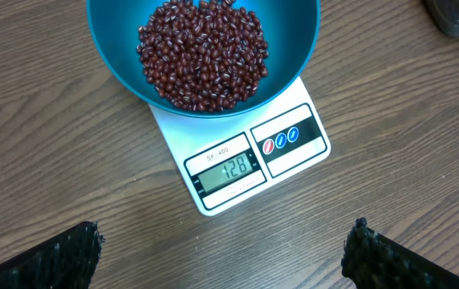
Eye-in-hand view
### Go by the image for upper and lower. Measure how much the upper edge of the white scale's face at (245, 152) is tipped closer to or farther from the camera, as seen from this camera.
2 degrees closer to the camera

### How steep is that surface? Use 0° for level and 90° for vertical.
7 degrees

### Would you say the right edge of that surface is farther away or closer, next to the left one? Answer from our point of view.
farther away

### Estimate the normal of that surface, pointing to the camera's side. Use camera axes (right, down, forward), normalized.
[0.14, 0.00, -0.99]

